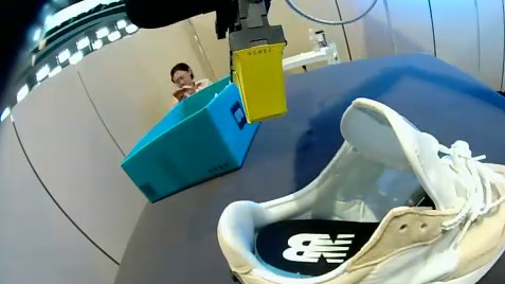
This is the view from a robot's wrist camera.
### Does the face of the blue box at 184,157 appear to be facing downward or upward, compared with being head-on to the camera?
down

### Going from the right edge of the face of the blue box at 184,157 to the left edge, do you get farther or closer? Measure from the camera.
farther

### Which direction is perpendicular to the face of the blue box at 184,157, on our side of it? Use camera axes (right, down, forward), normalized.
x=-0.19, y=0.52, z=-0.83

